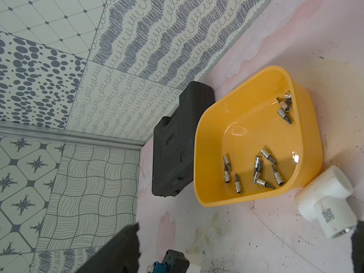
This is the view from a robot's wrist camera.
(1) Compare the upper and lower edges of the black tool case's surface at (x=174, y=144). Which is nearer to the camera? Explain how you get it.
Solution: Normal (right, down, forward): [-0.89, -0.17, -0.42]
Result: lower
